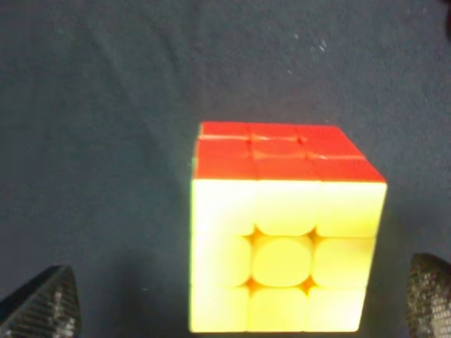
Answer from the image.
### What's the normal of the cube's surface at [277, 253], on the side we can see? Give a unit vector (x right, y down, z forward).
(0.05, 0.38, -0.93)

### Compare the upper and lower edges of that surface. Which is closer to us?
The upper edge.

